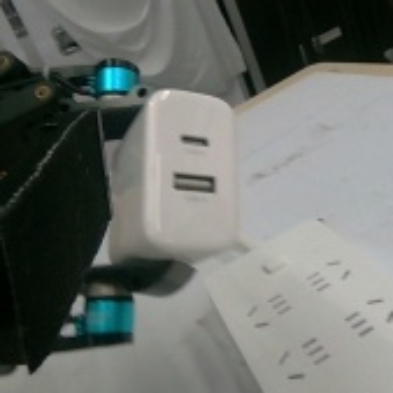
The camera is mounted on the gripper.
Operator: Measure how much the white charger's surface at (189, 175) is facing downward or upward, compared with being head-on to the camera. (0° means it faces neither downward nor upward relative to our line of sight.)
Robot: upward by 21°
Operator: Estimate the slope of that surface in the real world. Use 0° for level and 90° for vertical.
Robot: 58°
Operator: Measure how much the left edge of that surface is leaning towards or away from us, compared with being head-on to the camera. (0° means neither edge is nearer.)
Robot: towards us by 17°
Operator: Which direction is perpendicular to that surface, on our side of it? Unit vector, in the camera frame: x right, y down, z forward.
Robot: [0.28, -0.31, -0.91]
